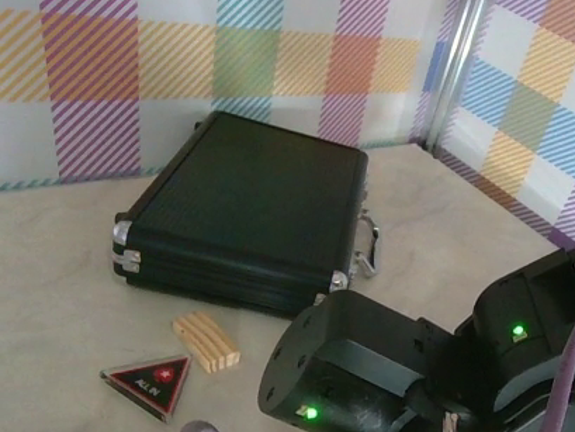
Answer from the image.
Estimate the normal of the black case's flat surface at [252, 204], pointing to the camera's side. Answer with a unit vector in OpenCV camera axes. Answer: x=0.17, y=-0.83, z=-0.53
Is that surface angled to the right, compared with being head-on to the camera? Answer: yes
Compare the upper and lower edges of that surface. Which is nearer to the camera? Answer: lower
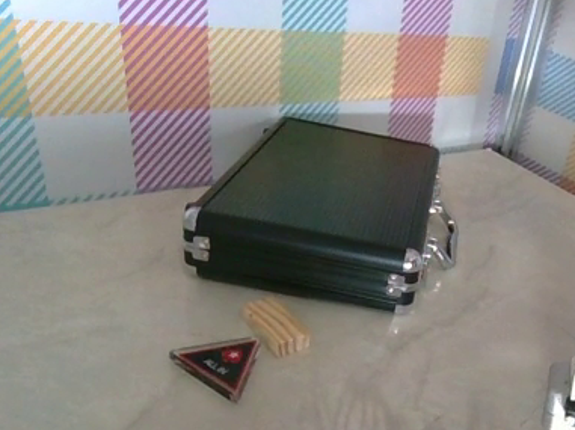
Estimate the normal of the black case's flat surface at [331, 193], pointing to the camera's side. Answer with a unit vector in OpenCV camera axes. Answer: x=0.07, y=-0.89, z=-0.46
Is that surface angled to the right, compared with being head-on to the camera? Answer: yes
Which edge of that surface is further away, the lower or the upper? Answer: upper
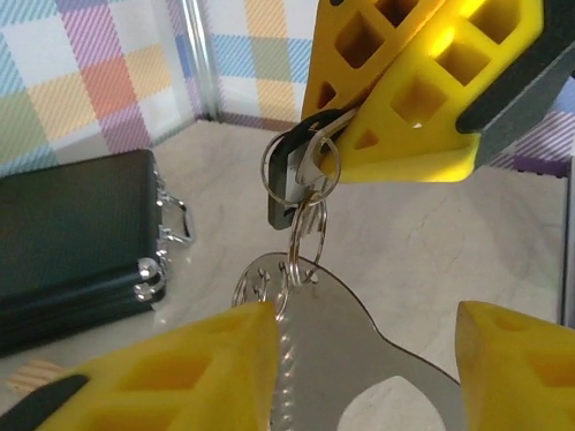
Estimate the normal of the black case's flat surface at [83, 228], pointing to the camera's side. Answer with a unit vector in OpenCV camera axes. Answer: x=-0.11, y=-0.81, z=-0.57
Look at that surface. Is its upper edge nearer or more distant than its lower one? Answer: more distant
